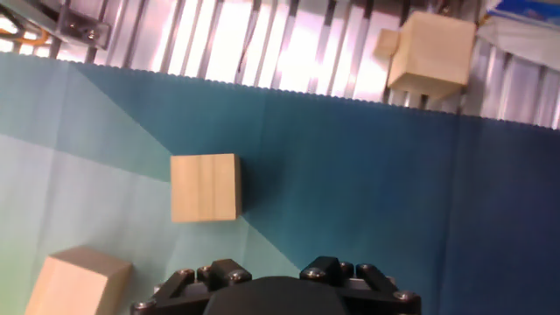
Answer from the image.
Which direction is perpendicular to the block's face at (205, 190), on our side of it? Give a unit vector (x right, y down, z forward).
x=0.00, y=0.00, z=-1.00
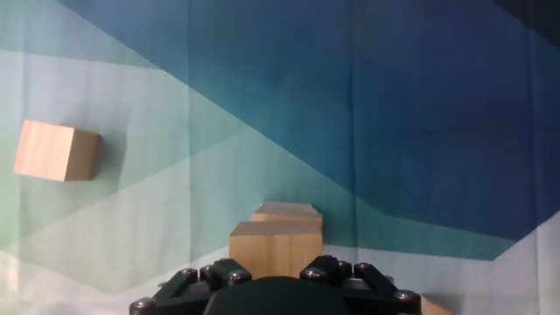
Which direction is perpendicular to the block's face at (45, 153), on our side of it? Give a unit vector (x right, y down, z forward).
x=-0.04, y=-0.12, z=-0.99
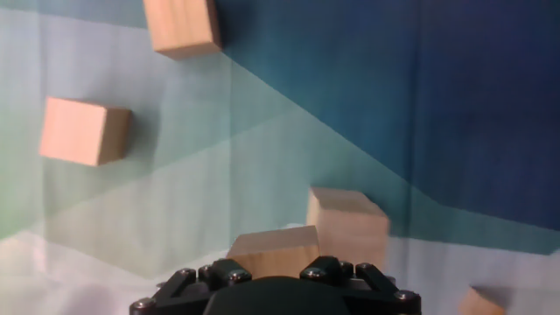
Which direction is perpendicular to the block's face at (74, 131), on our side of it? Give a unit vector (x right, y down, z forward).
x=-0.01, y=0.22, z=-0.98
